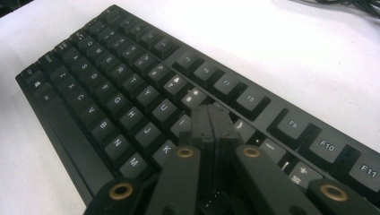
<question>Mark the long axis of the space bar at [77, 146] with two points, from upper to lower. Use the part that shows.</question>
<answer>[49, 101] and [103, 188]</answer>
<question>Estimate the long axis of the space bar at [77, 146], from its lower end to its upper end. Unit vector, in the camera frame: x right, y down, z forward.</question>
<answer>(-0.68, -0.55, 0.48)</answer>
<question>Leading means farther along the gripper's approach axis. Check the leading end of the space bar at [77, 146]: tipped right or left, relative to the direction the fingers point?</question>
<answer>left</answer>
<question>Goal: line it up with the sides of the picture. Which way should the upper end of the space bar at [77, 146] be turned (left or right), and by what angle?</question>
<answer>turn it 32° right</answer>
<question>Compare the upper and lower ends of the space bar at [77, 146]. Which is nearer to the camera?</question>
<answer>lower</answer>
